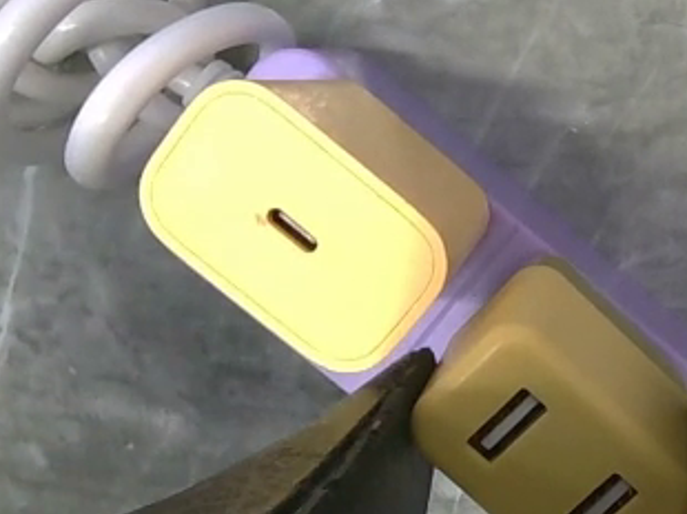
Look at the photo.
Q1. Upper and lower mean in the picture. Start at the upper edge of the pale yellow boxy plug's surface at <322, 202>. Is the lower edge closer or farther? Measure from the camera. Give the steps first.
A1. Normal (right, down, forward): (-0.33, 0.23, -0.92)
Result: farther

